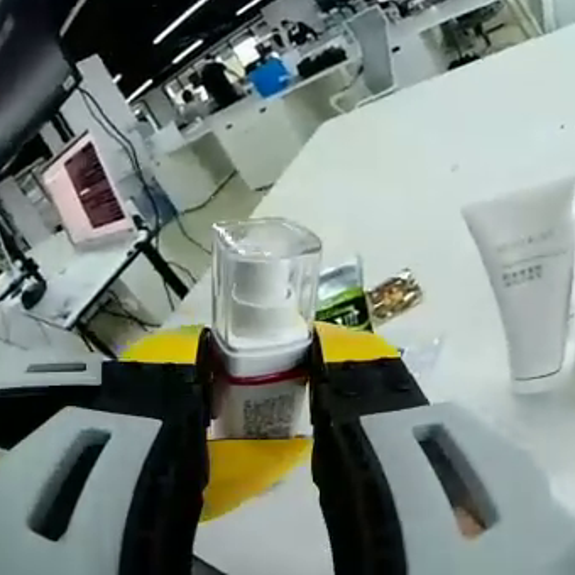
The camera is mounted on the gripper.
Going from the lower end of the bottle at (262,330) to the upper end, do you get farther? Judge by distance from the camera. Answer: no
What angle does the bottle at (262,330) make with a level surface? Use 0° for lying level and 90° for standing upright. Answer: 55 degrees
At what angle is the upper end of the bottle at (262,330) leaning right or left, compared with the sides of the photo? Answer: right by 1 degree
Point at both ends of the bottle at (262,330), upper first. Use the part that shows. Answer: (264,219) and (259,439)
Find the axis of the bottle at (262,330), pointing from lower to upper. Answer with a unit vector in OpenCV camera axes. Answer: x=0.03, y=-0.94, z=-0.34
